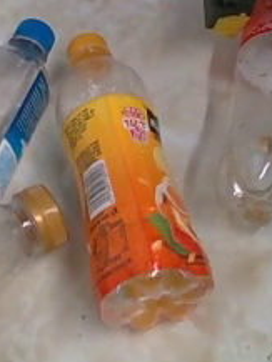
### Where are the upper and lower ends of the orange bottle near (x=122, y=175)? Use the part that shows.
(x=80, y=34) and (x=166, y=324)

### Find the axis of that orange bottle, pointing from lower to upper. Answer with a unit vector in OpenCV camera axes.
(-0.24, -0.78, 0.57)

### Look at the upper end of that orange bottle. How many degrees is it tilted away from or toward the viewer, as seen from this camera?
away by 38°

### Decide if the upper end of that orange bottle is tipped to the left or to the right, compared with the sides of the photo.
left

